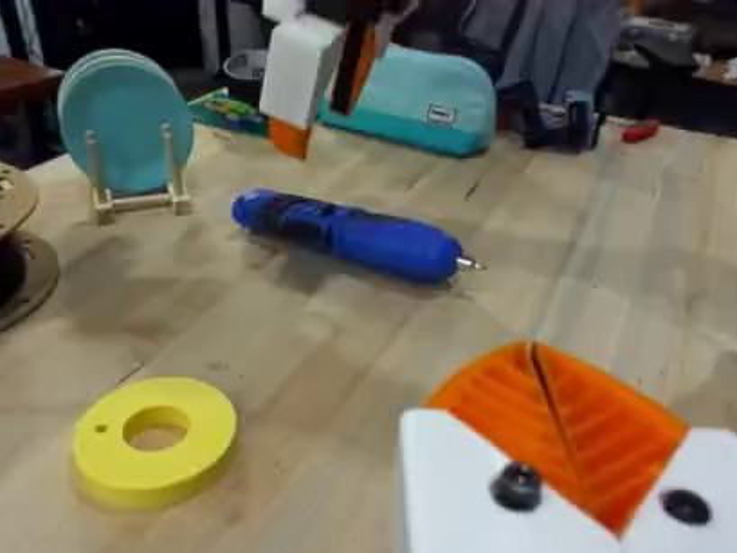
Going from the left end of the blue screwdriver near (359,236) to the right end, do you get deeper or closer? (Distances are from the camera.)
Closer
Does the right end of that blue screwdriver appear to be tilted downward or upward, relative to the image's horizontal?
Down
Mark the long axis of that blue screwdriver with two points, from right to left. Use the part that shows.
(483,268) and (233,203)
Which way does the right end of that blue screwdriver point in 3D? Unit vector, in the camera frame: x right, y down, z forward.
x=0.89, y=0.25, z=-0.39
